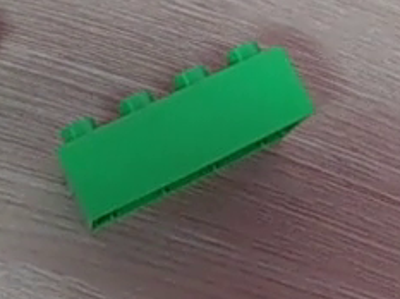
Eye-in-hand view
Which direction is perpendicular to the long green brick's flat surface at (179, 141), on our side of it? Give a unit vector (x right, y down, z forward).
[0.16, -0.18, -0.97]

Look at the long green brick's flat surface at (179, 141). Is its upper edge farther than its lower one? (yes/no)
yes

